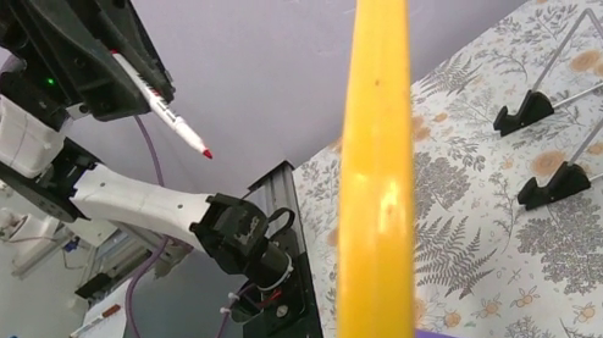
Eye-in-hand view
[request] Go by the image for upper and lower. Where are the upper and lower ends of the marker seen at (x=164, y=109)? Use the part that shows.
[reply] (x=111, y=51) and (x=209, y=159)
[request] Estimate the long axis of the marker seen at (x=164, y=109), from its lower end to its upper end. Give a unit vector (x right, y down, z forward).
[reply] x=-0.58, y=-0.58, z=0.57
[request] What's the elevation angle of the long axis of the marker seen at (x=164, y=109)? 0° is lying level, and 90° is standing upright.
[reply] 30 deg
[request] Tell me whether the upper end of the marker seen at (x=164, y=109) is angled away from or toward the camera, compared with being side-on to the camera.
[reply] Away from the camera
